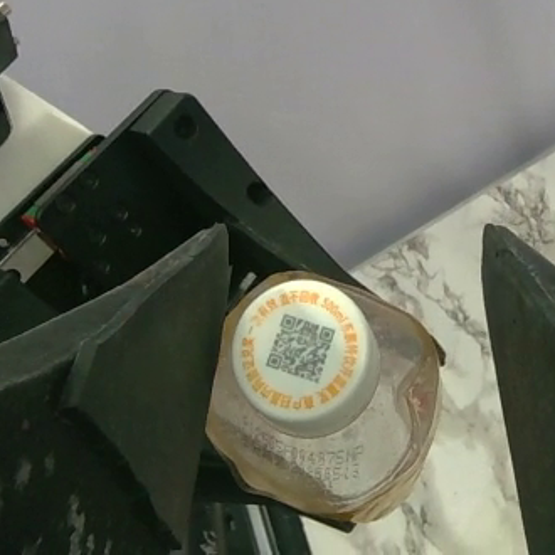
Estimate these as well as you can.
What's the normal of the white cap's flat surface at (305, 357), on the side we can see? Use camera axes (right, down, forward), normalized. x=-0.17, y=-0.22, z=-0.96
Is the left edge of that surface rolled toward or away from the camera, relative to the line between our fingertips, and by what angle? 1° away
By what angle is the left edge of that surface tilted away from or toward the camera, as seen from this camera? 8° away
